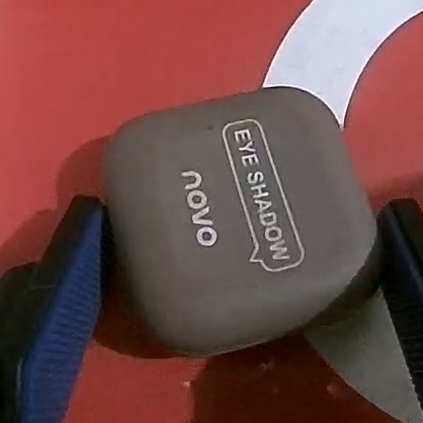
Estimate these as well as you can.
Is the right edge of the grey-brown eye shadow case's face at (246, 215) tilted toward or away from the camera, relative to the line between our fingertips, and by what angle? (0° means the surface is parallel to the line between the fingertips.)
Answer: away from the camera by 4 degrees
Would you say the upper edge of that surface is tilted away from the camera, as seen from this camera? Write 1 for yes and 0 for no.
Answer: 1
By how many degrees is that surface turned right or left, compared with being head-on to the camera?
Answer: right by 6 degrees
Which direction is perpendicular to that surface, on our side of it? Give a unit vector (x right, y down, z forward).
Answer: (0.04, -0.41, -0.91)
